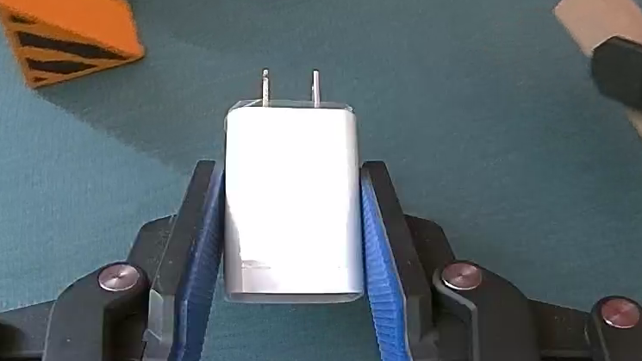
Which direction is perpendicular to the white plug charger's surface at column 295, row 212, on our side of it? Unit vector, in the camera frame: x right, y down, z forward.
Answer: (0.12, -0.26, -0.96)
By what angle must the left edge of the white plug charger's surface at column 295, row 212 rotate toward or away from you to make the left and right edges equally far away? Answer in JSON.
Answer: {"turn": "away", "degrees": 4}
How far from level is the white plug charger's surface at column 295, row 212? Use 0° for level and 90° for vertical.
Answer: 10 degrees.
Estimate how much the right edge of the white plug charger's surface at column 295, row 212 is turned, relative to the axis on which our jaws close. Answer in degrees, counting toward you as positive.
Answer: -3
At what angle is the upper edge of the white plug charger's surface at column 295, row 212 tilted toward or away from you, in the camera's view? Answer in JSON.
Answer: {"direction": "away", "degrees": 11}
